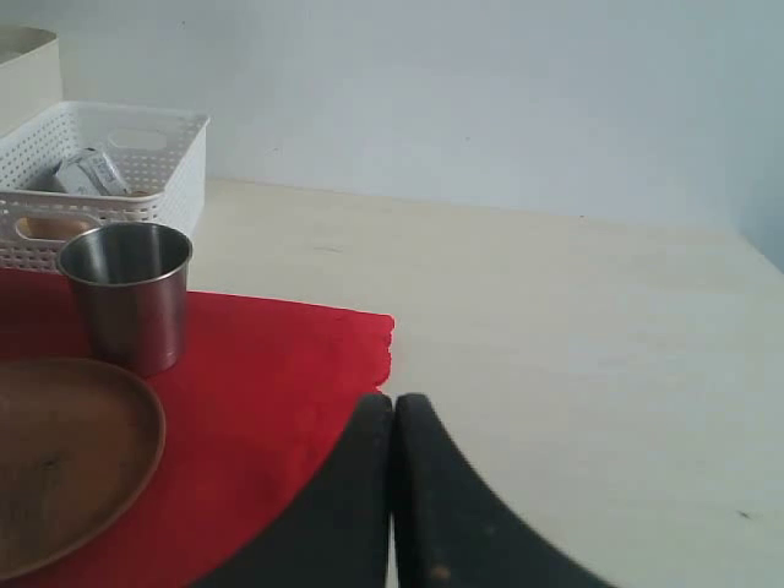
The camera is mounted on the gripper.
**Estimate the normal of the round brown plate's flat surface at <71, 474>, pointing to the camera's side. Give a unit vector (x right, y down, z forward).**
x=0.11, y=-0.83, z=-0.54

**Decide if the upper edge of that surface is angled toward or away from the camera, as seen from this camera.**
Away.

